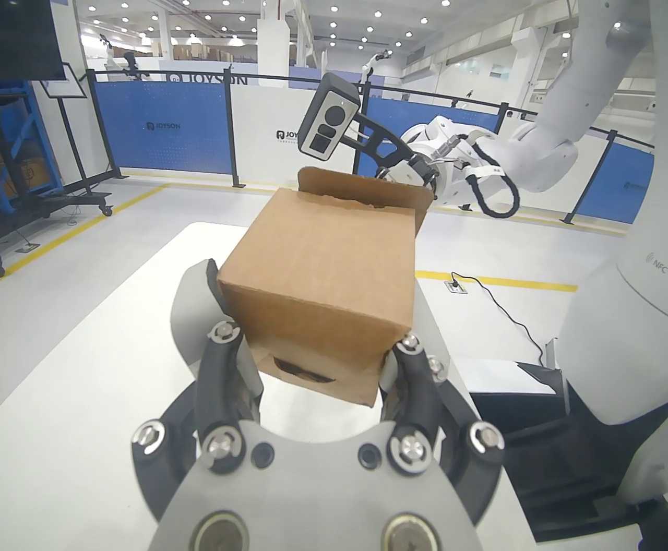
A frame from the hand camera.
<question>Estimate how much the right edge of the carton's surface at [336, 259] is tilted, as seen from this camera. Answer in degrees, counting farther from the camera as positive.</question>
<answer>8</answer>
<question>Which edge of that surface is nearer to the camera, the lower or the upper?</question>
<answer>the lower edge</answer>
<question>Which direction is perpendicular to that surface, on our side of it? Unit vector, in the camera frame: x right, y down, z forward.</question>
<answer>[0.09, -0.66, -0.75]</answer>
